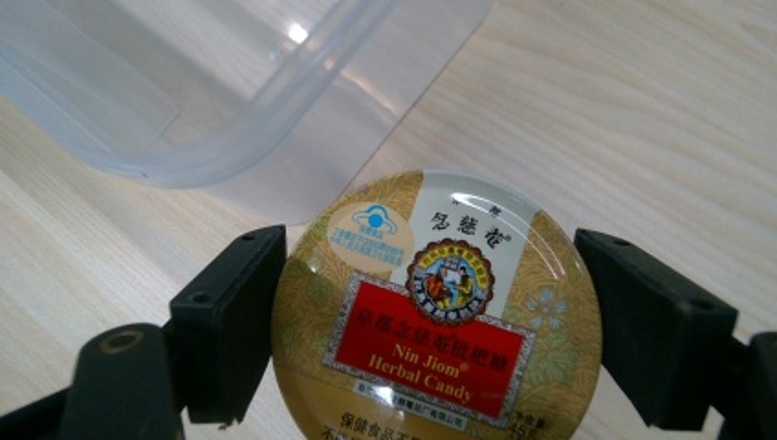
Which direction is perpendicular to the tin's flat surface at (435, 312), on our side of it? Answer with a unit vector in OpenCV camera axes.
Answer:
(-0.06, -0.08, -1.00)
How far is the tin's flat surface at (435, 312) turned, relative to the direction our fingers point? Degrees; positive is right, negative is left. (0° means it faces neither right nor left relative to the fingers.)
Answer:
-4
